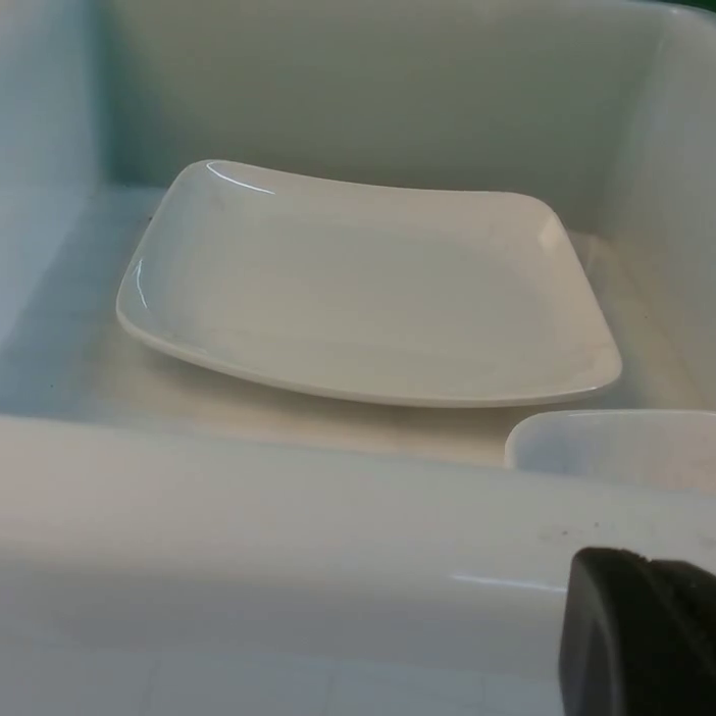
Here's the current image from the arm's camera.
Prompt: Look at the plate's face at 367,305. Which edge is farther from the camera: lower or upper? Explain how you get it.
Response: Normal (right, down, forward): [0.14, -0.81, -0.57]
Result: upper

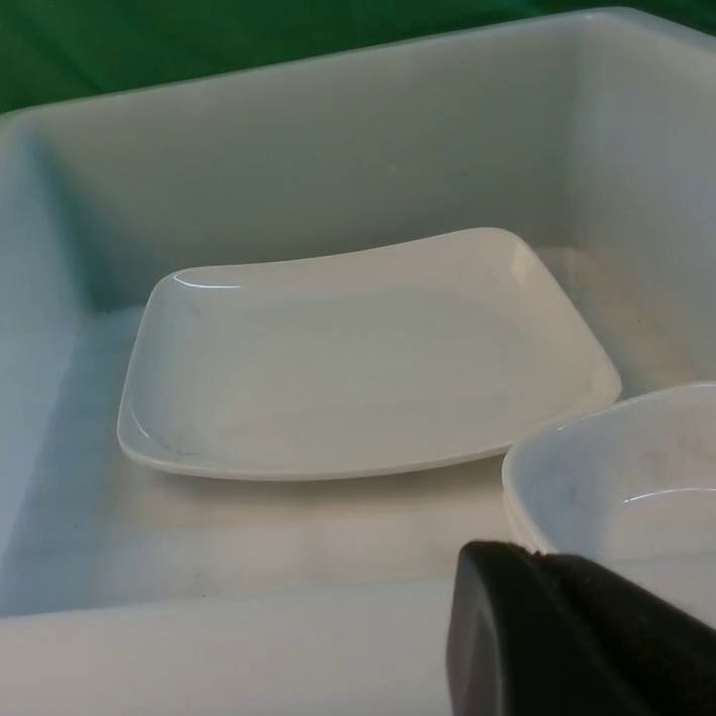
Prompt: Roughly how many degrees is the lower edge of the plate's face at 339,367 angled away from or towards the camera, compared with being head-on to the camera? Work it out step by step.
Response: Normal (right, down, forward): [-0.06, -0.84, -0.53]
Result: 57 degrees towards

